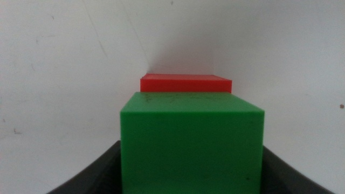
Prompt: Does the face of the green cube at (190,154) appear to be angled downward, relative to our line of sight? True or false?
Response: true

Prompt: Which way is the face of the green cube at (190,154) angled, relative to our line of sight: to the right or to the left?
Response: right

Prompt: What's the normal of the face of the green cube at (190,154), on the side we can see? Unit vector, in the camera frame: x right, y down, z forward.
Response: (0.10, 0.13, -0.99)

